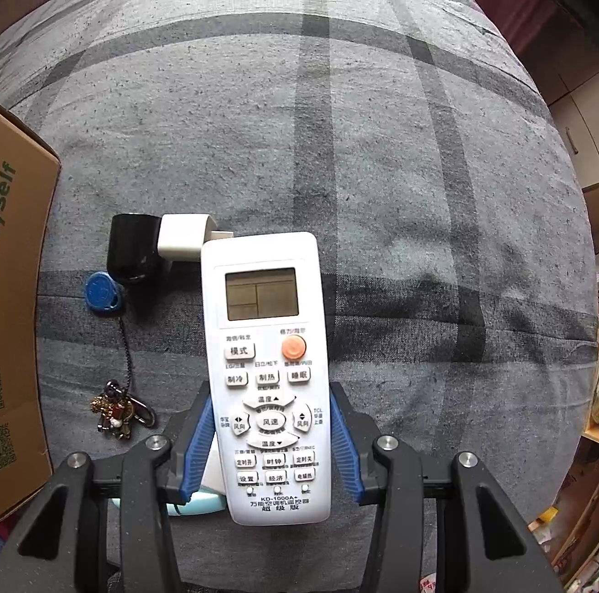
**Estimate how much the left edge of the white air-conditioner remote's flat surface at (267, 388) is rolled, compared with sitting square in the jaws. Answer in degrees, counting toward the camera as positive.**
-7

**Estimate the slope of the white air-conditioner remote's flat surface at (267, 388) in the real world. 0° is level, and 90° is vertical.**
6°

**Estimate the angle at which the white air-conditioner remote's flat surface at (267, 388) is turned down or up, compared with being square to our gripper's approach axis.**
18° up

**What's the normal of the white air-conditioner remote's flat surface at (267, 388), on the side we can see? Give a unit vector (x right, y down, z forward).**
[-0.02, -0.12, -0.99]

